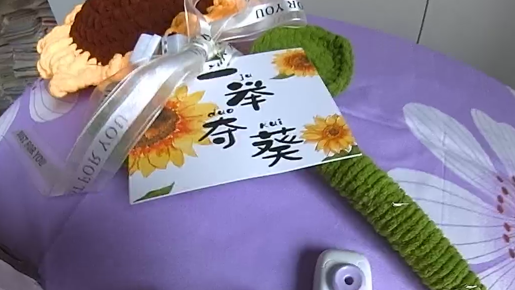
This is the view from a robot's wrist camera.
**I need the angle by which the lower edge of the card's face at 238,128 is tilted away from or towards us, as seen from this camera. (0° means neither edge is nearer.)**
41° towards us

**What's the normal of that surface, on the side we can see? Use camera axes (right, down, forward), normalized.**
[-0.04, -0.61, -0.79]

